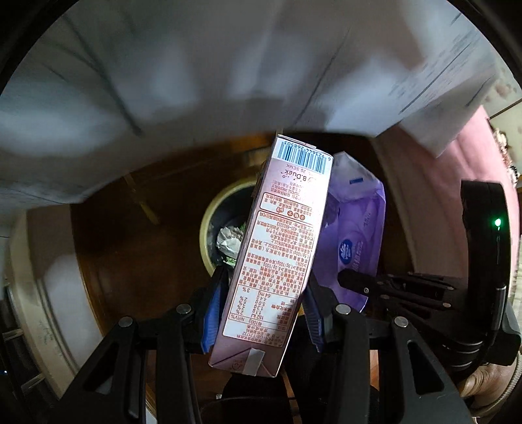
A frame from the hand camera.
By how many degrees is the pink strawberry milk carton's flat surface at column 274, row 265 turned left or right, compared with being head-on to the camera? 11 degrees right
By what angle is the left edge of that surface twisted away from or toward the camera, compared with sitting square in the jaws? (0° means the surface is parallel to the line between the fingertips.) 7 degrees toward the camera
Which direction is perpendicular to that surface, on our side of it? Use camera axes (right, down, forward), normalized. [0.13, -0.23, -0.96]
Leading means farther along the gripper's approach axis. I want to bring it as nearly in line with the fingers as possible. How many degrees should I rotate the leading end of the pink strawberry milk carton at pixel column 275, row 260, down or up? turn it 62 degrees down
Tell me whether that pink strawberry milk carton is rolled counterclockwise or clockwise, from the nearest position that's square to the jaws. clockwise
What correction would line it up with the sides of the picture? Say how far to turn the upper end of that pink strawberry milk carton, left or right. turn it 15 degrees left
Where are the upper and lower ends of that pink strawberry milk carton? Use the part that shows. column 304, row 140 and column 240, row 376
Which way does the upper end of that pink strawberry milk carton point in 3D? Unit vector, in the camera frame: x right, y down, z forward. [0.27, -0.93, 0.25]
